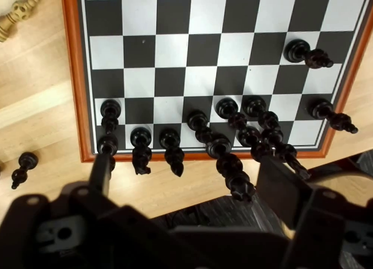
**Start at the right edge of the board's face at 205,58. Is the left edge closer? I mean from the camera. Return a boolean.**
true

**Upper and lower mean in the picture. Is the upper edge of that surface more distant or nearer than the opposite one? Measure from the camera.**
nearer

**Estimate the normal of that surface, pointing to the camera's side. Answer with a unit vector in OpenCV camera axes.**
(0.18, 0.47, -0.87)

